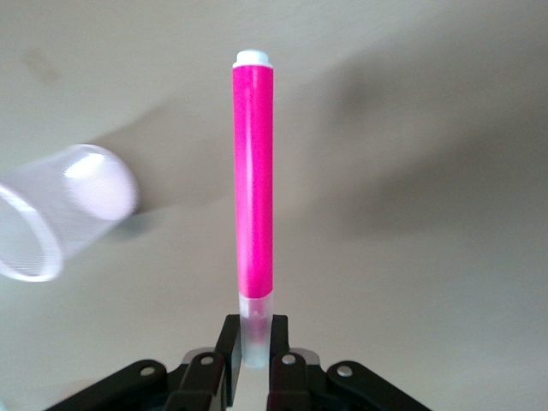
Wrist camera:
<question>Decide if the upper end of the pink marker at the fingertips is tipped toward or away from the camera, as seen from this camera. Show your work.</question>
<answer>Ends: upper <251, 50>; lower <256, 367>
Axis, lower to upper (right, down, forward): [0.01, -0.95, -0.32]
Result: toward</answer>
